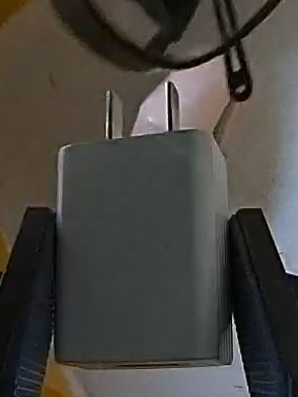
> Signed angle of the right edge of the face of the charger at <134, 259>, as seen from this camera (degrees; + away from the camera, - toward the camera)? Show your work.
Normal (right, down, forward): (-0.26, -0.22, -0.94)
Result: -16
